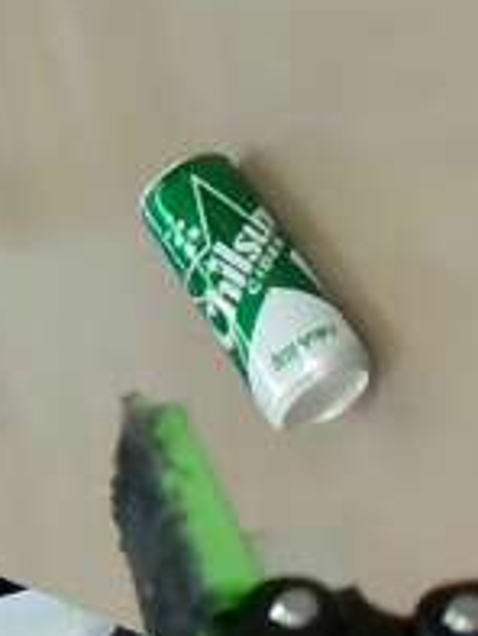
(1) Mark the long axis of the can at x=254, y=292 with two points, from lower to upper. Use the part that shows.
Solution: x=330, y=420 and x=176, y=166
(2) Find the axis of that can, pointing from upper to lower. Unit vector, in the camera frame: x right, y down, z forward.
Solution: [0.46, 0.76, -0.45]
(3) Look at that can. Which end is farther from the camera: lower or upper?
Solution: upper
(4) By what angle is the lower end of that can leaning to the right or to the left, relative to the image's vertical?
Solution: 31 degrees right
